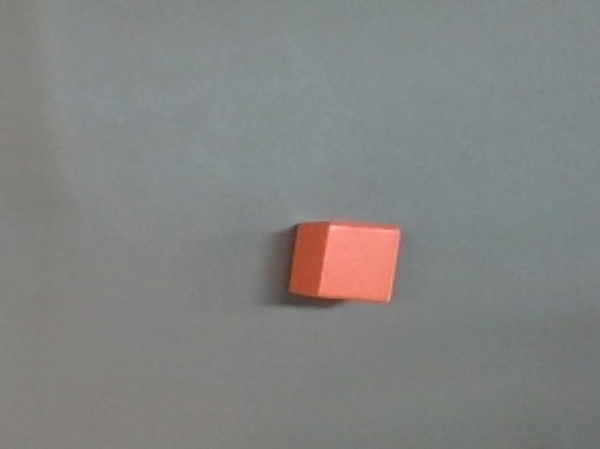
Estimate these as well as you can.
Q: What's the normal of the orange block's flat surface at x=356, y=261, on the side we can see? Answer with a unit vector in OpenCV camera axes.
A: x=0.36, y=-0.09, z=-0.93
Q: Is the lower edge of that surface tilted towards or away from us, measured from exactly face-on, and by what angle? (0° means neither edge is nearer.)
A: towards us by 3°
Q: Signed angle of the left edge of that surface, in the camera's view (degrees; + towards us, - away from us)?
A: 25
